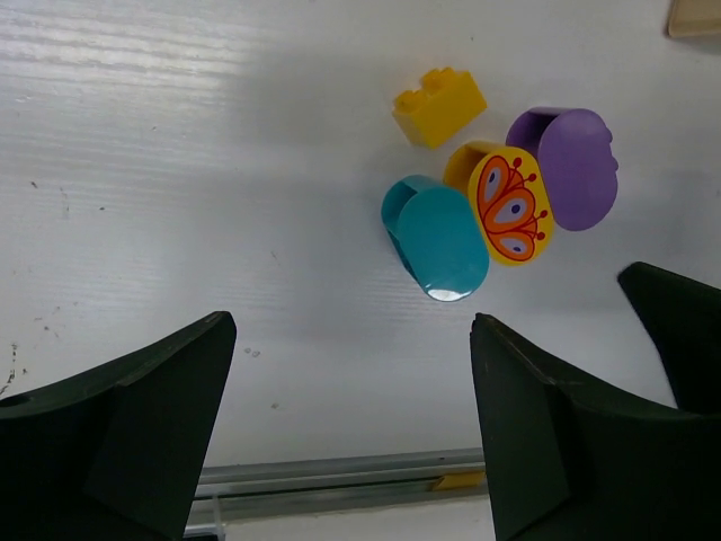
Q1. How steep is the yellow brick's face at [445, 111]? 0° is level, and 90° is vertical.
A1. 2 degrees.

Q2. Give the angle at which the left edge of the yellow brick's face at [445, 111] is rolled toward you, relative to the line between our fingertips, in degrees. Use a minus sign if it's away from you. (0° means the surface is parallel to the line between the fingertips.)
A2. 11

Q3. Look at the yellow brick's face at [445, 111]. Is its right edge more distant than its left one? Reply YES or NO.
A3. YES

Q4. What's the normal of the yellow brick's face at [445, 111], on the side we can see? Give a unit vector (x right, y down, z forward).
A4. (0.18, 0.36, -0.91)

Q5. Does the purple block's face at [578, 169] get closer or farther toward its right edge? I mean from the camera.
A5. Farther.

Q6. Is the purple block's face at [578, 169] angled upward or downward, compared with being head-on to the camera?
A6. Downward.

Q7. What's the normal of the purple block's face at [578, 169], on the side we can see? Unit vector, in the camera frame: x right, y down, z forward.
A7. (0.21, 0.35, -0.91)

